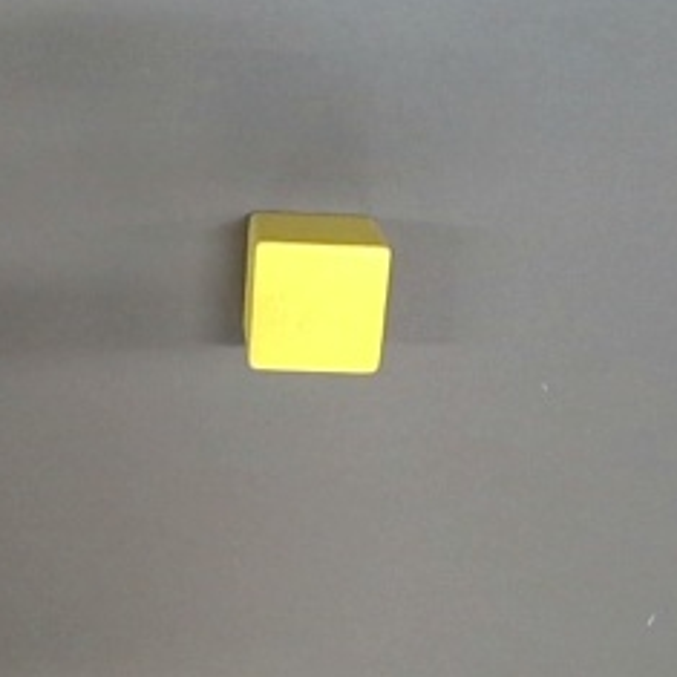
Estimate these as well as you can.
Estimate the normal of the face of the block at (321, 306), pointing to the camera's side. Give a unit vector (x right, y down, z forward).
(0.10, 0.33, -0.94)

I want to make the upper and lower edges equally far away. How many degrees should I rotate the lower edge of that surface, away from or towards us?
Turn it towards us by 17 degrees.

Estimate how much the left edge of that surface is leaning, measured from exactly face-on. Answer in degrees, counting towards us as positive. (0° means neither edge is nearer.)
5

